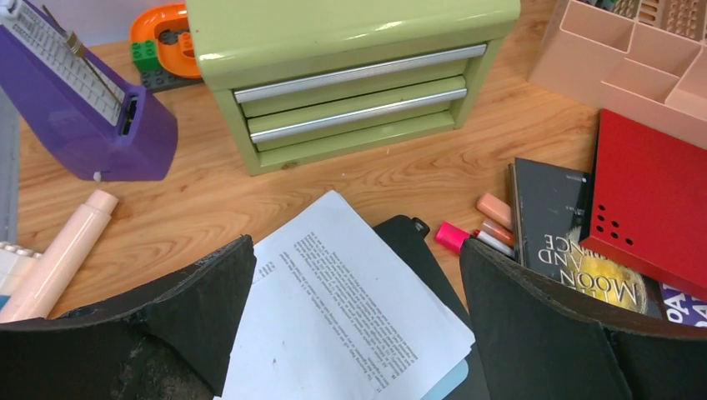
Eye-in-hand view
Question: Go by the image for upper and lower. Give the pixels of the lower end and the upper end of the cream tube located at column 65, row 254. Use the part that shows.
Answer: column 14, row 326 and column 107, row 192

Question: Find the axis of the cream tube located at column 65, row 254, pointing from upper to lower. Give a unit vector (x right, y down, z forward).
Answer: [-0.32, 0.86, -0.40]

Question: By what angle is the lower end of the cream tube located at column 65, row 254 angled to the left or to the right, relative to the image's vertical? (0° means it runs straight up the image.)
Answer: 35 degrees left.

